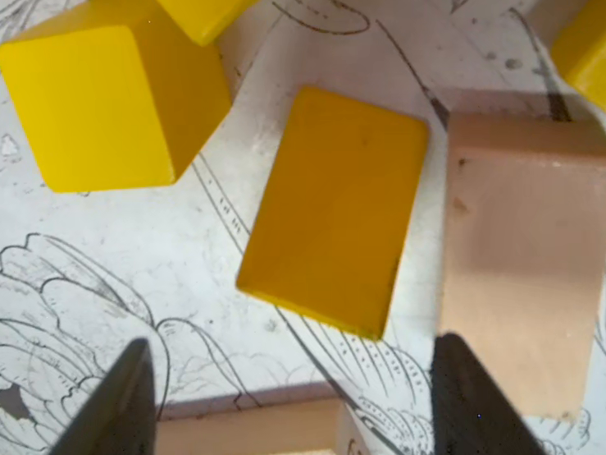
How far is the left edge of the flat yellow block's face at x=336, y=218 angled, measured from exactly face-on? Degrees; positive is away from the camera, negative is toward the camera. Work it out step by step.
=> Normal (right, down, forward): x=0.02, y=-0.13, z=-0.99
Result: -4
